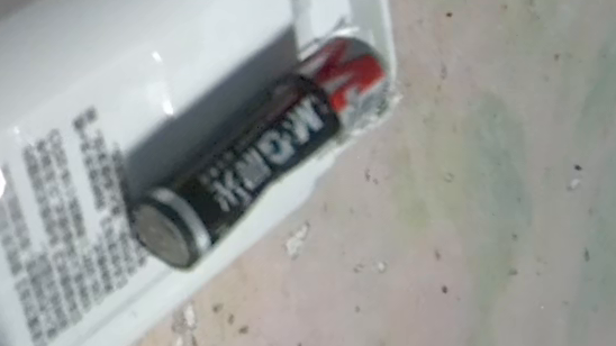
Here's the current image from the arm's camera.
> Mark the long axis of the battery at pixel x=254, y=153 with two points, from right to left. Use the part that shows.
x=371, y=49 and x=146, y=249
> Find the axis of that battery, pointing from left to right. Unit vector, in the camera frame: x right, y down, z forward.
[0.52, -0.53, 0.67]
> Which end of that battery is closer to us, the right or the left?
The left end
